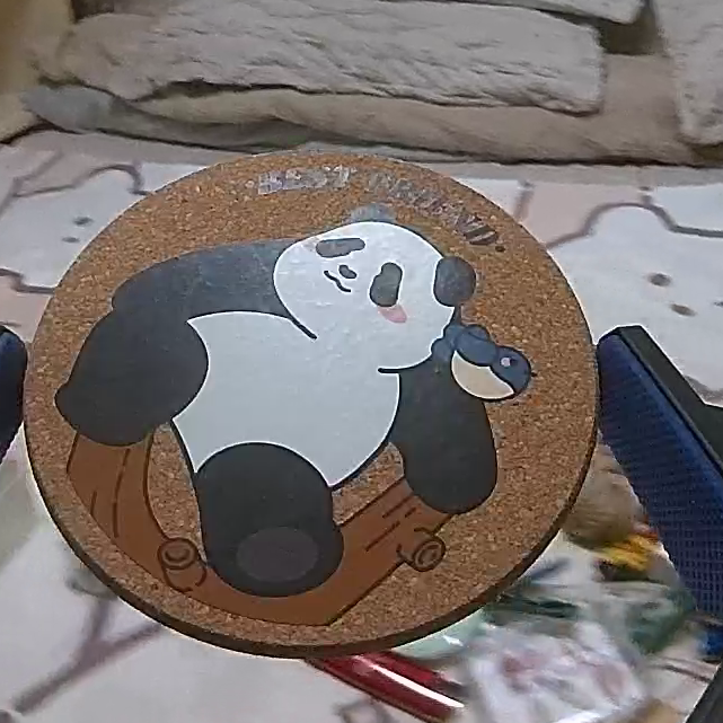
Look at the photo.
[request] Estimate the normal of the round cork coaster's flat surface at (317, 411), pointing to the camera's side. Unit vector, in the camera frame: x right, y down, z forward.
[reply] (0.04, -0.44, -0.90)
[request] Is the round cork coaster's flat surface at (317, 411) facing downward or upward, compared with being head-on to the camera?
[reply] Up
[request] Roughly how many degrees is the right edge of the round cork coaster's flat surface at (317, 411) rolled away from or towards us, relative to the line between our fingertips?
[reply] 1 deg towards
